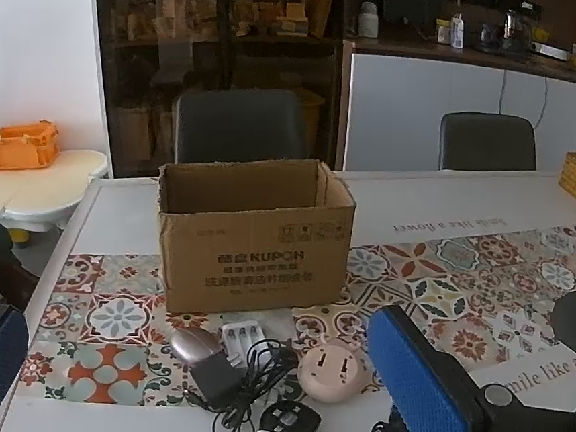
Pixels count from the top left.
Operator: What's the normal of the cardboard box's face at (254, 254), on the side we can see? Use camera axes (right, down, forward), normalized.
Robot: [0.21, 0.49, -0.84]
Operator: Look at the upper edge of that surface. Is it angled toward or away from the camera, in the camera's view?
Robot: Toward the camera
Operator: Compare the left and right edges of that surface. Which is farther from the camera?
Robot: The right edge
